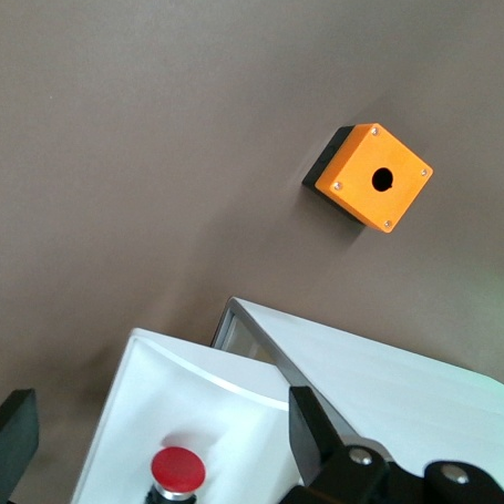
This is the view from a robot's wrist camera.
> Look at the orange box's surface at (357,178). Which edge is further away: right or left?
Right
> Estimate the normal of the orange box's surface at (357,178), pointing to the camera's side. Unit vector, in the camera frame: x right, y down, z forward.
x=0.28, y=0.23, z=-0.93
